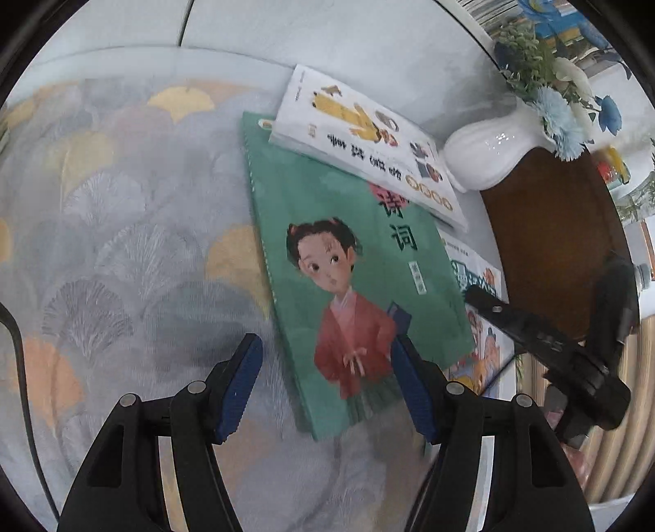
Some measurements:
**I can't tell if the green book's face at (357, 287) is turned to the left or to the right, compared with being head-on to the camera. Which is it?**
right

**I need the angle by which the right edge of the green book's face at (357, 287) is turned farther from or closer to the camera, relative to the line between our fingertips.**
27 deg farther

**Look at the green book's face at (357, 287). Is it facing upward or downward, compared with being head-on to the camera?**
up

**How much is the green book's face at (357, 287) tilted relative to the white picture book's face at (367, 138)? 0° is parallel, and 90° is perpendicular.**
2 deg

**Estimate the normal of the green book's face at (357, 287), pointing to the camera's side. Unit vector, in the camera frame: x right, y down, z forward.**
[0.47, -0.33, -0.82]

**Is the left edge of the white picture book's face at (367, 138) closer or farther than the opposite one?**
closer

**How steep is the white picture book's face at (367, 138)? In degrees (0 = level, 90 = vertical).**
1 deg

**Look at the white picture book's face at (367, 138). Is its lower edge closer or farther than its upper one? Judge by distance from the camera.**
closer

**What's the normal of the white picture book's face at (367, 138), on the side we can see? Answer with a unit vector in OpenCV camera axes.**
[0.50, -0.30, -0.81]

